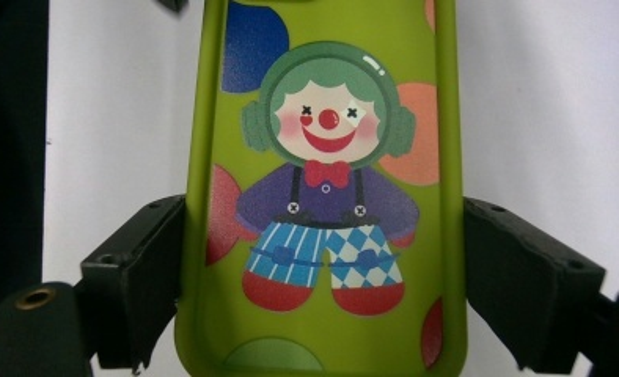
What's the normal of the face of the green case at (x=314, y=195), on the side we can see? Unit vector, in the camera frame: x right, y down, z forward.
[0.06, -0.13, -0.99]
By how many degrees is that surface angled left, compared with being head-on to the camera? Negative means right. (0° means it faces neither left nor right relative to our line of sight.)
-4
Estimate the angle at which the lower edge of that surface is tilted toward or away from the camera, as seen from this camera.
Toward by 7°.
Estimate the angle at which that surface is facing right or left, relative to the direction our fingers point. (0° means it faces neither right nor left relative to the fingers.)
Left by 1°.
